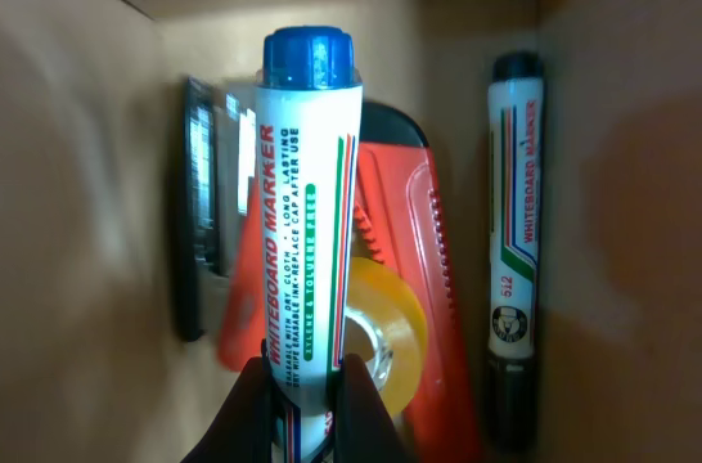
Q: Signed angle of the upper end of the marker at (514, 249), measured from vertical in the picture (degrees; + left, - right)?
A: -1
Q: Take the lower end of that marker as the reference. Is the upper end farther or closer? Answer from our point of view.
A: Closer
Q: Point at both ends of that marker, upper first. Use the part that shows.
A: (515, 53) and (510, 450)
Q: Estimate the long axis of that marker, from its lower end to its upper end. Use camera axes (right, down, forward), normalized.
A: x=-0.07, y=-0.97, z=-0.22
